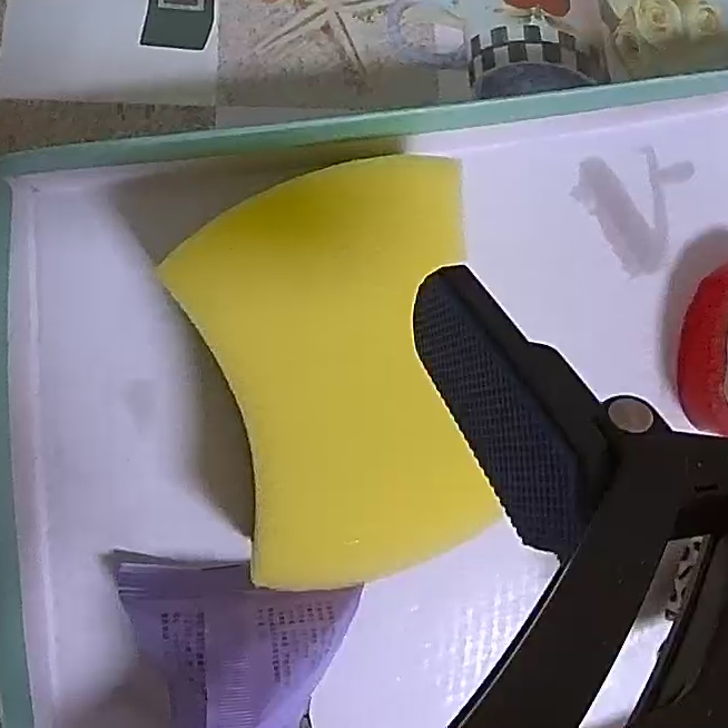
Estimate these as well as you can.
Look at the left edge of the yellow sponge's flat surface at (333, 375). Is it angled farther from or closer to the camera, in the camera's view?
closer
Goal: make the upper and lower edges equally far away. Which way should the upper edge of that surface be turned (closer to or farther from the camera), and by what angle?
turn it farther from the camera by 3°
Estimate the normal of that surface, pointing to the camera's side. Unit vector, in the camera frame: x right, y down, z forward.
x=0.19, y=0.04, z=-0.98
